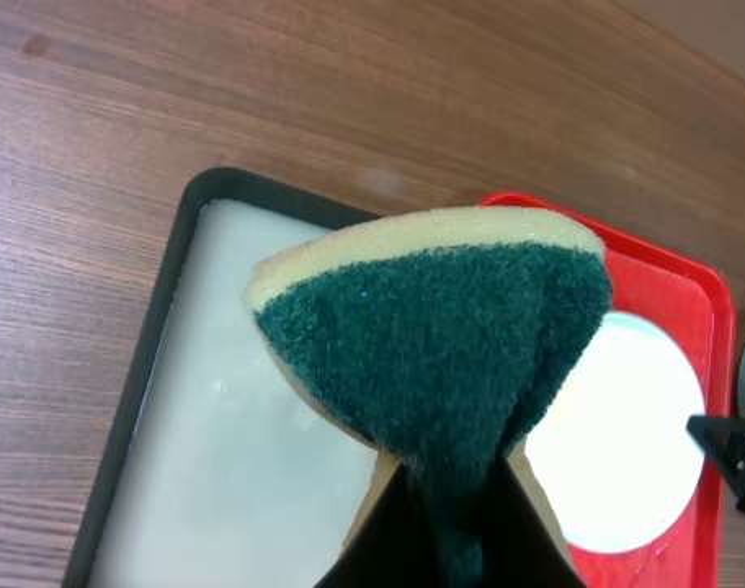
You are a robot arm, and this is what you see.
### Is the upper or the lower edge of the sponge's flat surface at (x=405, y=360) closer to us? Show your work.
Normal (right, down, forward): (-0.11, 0.17, -0.98)
Result: the upper edge

